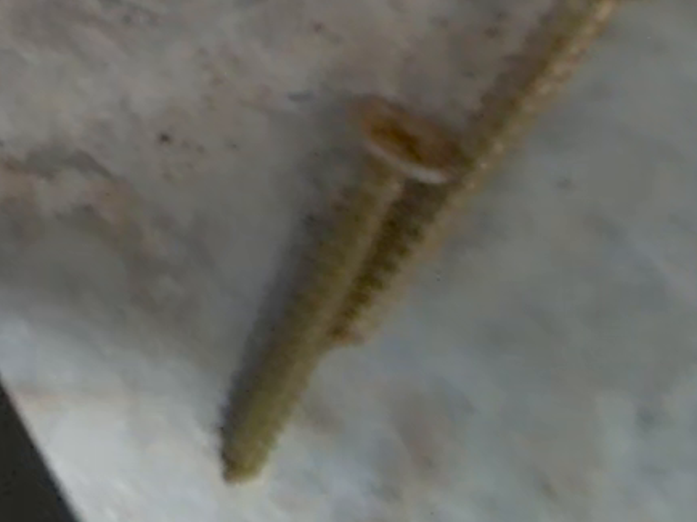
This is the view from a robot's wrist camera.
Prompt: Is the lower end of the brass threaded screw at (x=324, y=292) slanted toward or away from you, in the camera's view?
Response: Away

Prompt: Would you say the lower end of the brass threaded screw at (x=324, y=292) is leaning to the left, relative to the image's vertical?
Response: Yes

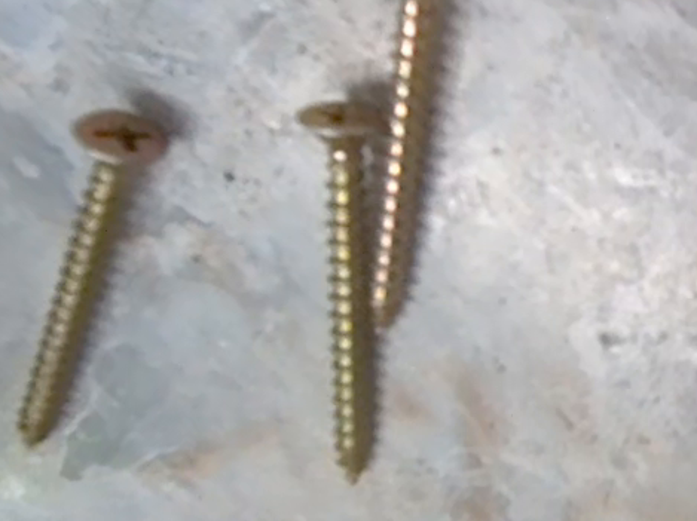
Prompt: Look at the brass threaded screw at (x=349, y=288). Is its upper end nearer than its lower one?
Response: Yes

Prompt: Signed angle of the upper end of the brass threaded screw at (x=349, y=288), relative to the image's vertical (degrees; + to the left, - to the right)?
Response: 2

